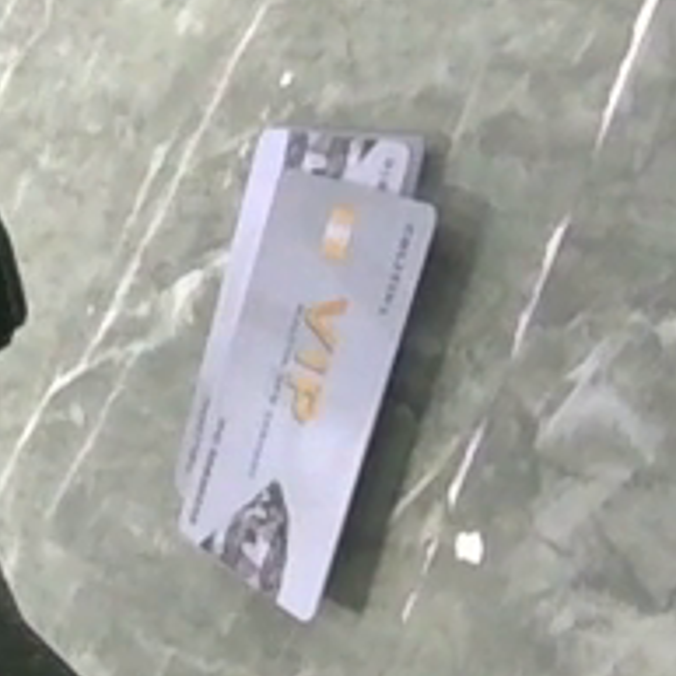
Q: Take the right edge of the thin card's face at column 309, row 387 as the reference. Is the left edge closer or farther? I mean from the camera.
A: farther
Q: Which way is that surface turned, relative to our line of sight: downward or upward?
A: up
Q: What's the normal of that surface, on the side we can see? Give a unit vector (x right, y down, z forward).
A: (-0.78, -0.17, -0.61)
